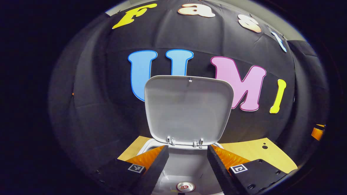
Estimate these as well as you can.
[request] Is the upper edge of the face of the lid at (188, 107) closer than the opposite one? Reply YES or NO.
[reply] YES
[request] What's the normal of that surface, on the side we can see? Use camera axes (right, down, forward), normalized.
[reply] (-0.14, 0.33, -0.93)
